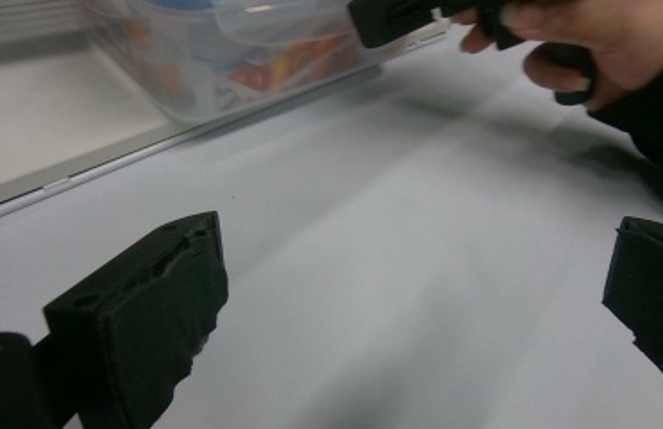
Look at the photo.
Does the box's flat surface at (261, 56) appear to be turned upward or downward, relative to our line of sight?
Downward.
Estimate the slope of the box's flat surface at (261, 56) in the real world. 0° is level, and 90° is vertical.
83 deg.
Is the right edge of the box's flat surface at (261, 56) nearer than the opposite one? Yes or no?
No.
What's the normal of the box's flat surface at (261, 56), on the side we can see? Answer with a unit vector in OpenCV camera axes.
[0.62, 0.72, -0.32]
